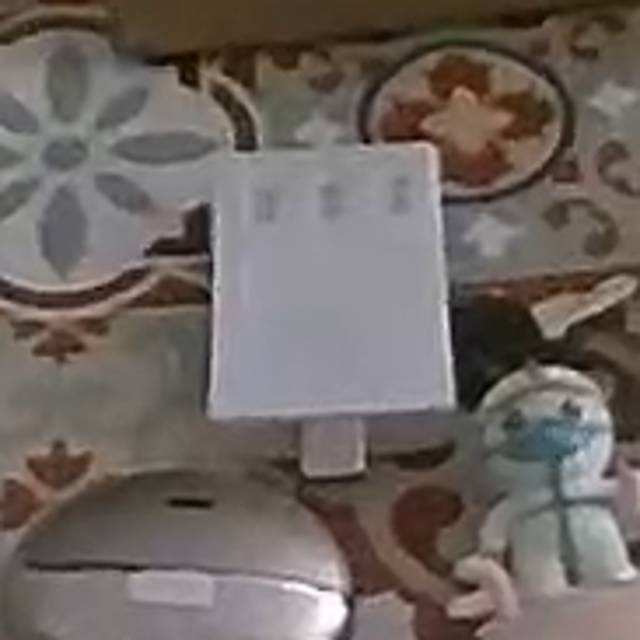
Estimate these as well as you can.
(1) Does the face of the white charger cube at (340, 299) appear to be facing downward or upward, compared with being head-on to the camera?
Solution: upward
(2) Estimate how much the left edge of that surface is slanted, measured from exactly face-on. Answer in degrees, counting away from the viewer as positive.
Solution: 1
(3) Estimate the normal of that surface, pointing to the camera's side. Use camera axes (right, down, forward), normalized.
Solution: x=-0.01, y=-0.64, z=-0.77
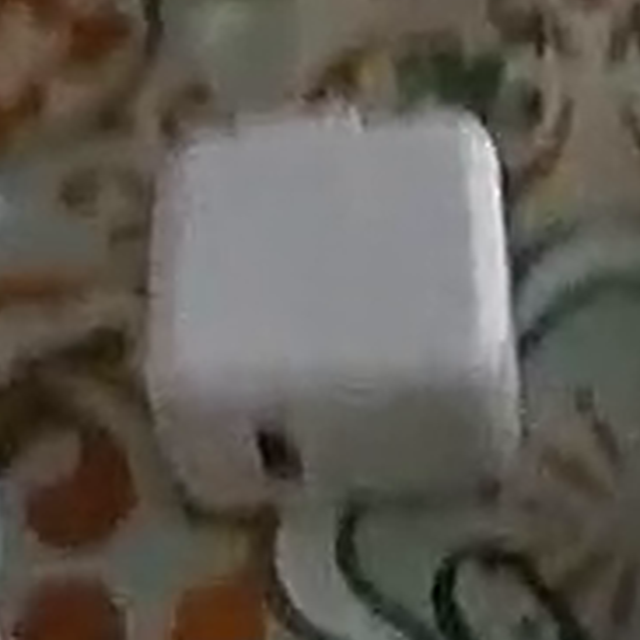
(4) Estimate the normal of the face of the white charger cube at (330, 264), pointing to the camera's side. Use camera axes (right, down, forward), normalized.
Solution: x=-0.11, y=-0.60, z=-0.80
